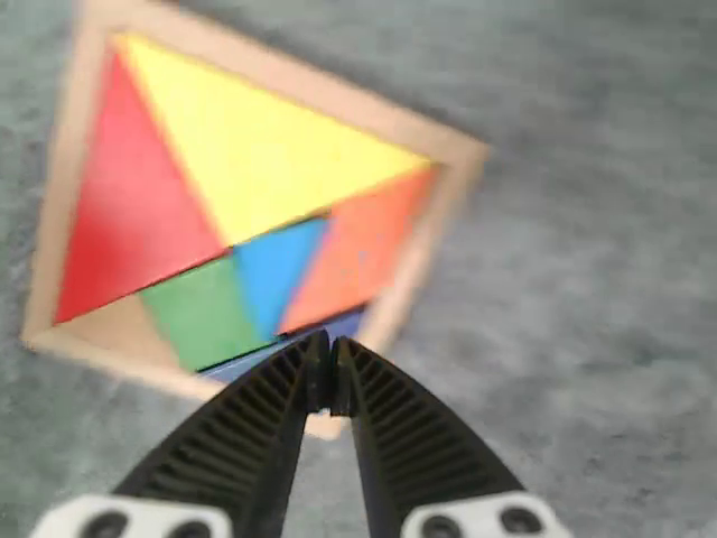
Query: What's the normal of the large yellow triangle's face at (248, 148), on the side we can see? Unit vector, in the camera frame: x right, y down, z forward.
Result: (-0.05, 0.39, -0.92)
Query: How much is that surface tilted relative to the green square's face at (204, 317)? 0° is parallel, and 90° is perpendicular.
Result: 2°.
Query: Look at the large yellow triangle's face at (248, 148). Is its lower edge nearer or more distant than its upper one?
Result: More distant.
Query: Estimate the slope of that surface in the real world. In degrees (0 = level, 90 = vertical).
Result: 1°.
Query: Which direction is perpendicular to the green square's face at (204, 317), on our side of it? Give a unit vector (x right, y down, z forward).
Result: (-0.08, 0.41, -0.91)
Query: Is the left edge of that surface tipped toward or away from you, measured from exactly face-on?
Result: Away from me.
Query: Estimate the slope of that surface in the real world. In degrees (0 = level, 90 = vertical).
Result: 3°.
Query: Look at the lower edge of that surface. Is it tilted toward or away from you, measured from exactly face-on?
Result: Away from me.
